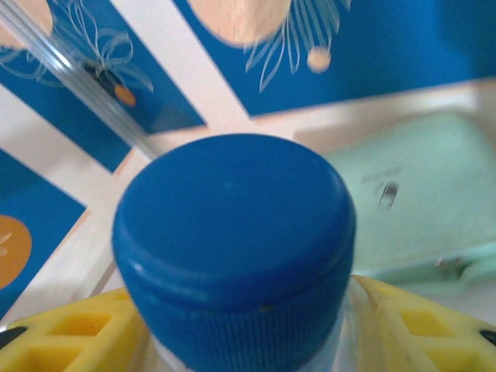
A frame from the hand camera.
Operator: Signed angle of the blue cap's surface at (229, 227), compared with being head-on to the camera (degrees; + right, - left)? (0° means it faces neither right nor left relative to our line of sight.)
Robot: -5
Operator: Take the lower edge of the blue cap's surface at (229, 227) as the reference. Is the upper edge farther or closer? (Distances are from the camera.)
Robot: Farther.
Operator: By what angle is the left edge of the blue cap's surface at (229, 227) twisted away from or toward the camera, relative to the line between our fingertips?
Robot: 2° away.
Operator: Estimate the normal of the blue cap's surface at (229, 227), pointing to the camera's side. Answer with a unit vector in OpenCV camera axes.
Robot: x=-0.03, y=-0.72, z=-0.69
